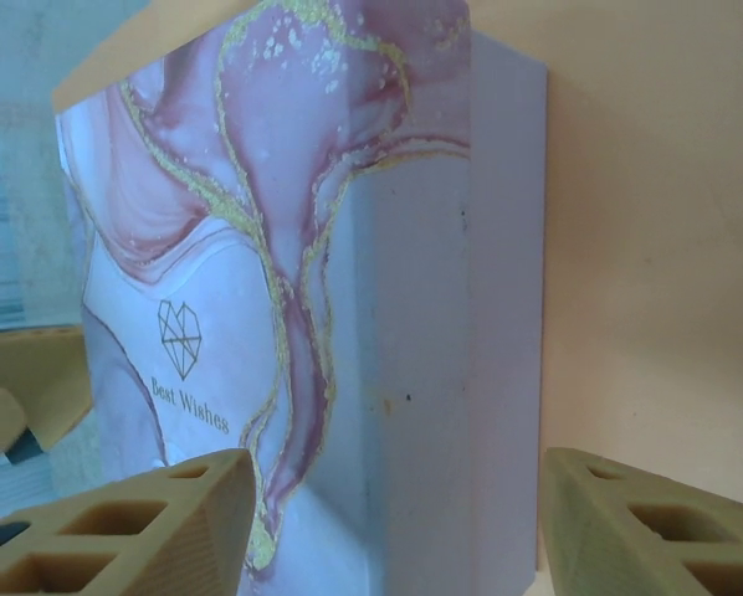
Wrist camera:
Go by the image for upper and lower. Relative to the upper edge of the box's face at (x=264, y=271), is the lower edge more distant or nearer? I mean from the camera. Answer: more distant
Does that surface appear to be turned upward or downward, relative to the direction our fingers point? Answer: up
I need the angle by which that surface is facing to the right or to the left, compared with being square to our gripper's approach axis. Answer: 43° left
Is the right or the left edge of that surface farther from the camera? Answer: left
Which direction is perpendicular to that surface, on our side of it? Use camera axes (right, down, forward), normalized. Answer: (-0.72, 0.14, -0.68)
